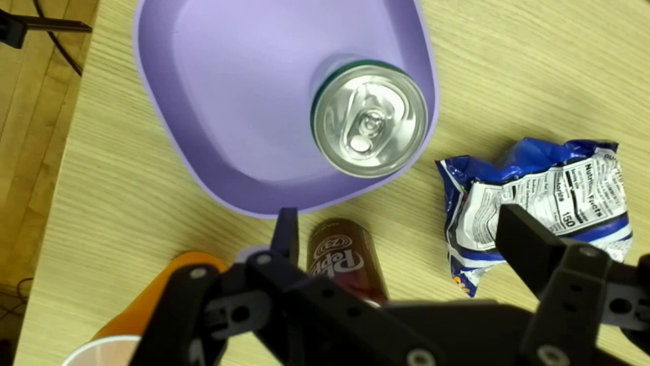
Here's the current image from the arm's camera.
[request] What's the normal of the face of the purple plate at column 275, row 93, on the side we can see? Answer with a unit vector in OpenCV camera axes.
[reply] (0.01, 0.33, -0.94)
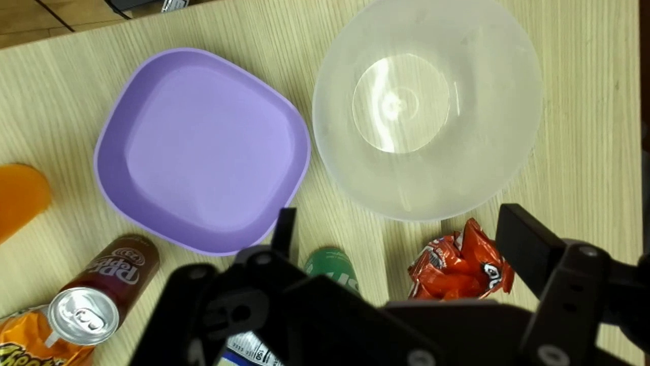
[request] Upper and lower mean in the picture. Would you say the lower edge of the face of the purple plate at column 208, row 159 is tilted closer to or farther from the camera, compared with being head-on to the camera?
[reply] farther from the camera
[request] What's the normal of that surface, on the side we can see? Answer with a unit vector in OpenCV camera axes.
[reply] (0.10, 0.24, -0.97)
